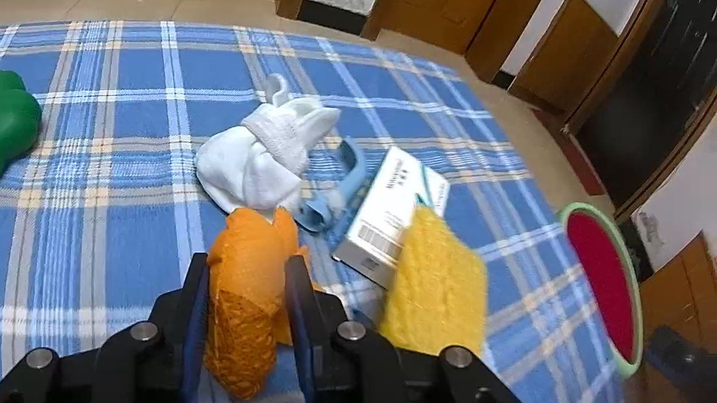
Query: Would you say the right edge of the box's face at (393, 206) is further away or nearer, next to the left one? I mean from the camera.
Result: further away
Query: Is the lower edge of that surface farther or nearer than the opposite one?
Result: nearer
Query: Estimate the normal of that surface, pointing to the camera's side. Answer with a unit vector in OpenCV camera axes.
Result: [0.44, -0.55, -0.71]
